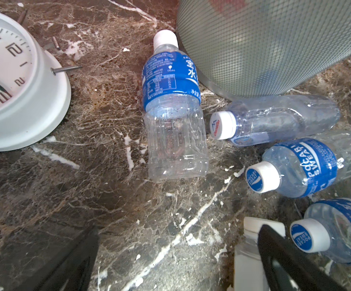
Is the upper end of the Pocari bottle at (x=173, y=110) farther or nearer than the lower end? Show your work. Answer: Ends: upper (x=160, y=30); lower (x=184, y=179)
Axis, lower to upper (right, down, forward): (-0.16, -0.98, 0.12)
Result: farther
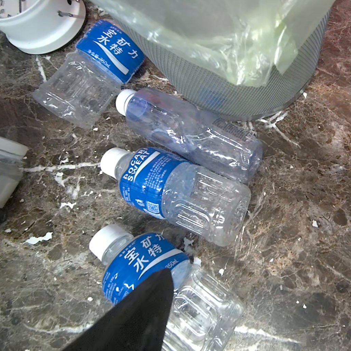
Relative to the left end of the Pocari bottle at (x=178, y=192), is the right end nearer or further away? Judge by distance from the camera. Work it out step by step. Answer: Ends: right (x=243, y=222); left (x=102, y=156)
Axis, left to right (right, down, forward): (0.80, 0.39, -0.46)
Result: nearer
